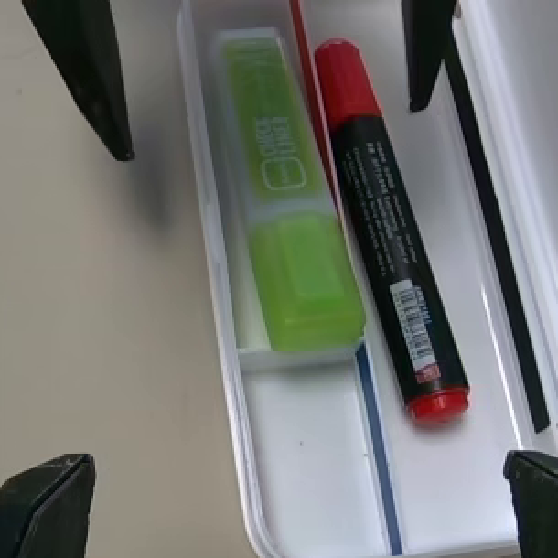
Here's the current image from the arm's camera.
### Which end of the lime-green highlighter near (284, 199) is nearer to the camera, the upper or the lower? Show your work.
Ends: upper (245, 25); lower (319, 353)
Axis, lower to upper (right, down, forward): x=-0.18, y=-0.82, z=0.55
Result: the lower end

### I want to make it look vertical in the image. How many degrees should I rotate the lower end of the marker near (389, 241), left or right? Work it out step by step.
Ends: lower (443, 423); upper (329, 41)
Result: turn it left by 17 degrees

